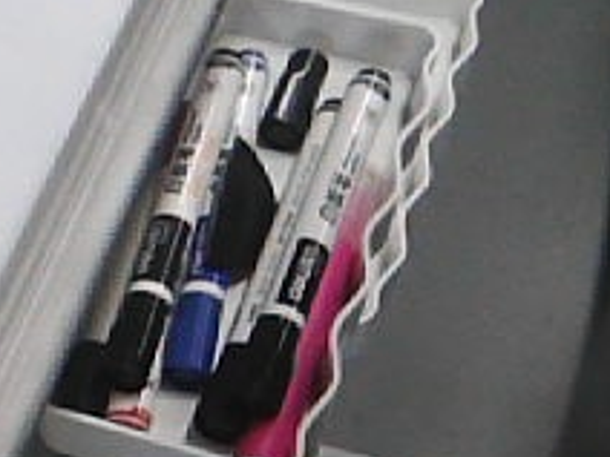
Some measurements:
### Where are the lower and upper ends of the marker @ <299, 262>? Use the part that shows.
<226, 445> and <378, 69>

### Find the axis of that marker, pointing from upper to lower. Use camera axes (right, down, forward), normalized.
[-0.29, 0.75, -0.59]

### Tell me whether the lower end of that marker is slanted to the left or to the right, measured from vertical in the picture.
to the left

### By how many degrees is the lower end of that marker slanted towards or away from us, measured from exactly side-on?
36 degrees towards us

